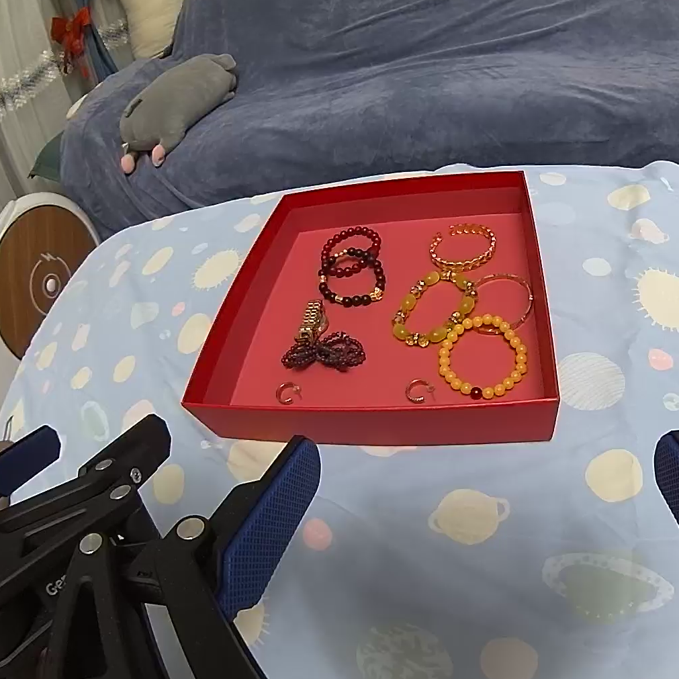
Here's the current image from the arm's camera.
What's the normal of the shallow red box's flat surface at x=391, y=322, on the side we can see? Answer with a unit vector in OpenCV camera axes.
(-0.32, -0.61, -0.72)
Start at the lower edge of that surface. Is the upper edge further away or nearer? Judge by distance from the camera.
further away
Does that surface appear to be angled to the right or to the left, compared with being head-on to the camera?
to the left
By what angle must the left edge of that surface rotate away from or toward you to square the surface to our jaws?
turn it 3 degrees toward me
